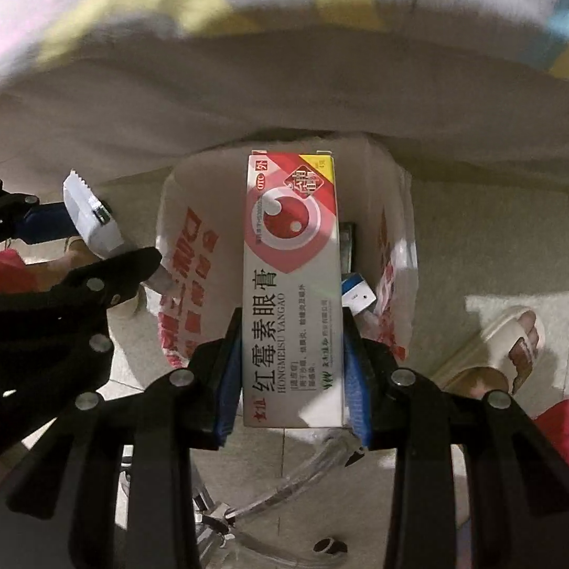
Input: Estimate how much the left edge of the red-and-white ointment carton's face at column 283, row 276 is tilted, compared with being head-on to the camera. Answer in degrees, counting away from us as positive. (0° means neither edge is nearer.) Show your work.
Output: Normal (right, down, forward): x=0.00, y=-0.19, z=-0.98
Result: 0
